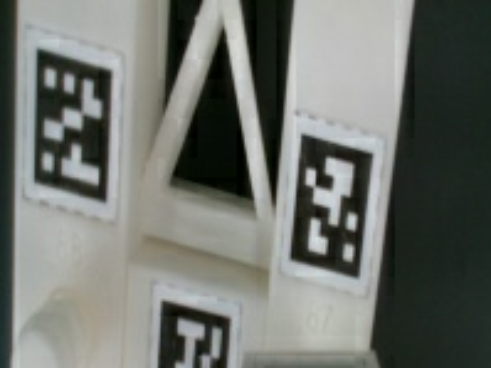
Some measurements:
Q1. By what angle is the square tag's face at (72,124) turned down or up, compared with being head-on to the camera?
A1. 2 deg down.

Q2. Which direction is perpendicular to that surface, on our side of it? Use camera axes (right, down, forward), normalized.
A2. [-0.04, 0.10, -0.99]

